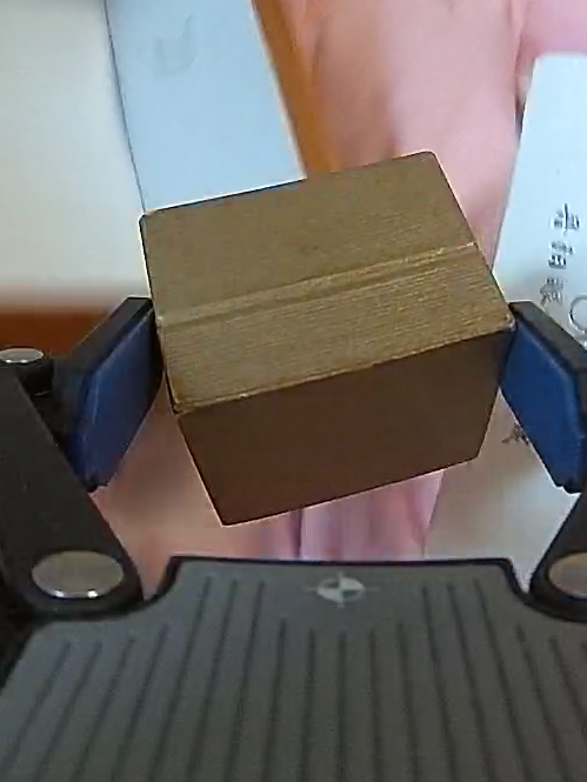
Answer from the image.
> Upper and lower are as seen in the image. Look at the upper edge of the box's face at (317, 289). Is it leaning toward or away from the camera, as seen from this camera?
away
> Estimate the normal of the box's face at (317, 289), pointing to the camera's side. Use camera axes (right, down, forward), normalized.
x=-0.04, y=-0.46, z=-0.89
